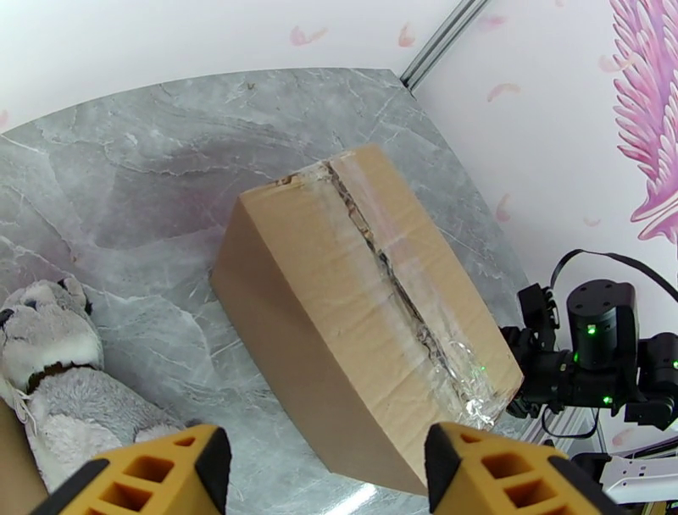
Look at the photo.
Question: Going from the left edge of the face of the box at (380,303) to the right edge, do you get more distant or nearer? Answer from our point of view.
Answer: More distant

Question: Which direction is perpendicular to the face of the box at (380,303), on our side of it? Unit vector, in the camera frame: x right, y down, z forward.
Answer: [0.42, -0.37, -0.83]

